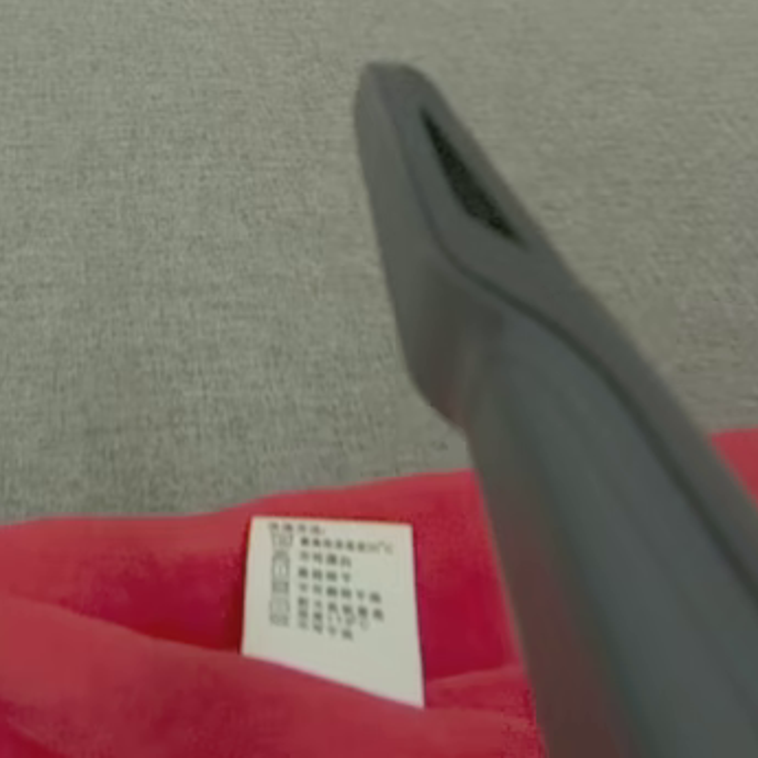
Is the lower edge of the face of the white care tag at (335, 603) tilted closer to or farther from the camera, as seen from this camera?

closer

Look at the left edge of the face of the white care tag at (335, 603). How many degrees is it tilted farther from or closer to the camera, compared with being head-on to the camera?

closer by 6 deg

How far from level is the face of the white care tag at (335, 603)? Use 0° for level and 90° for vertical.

14 deg

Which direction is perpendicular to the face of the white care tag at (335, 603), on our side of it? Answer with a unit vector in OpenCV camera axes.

(0.13, -0.42, -0.90)

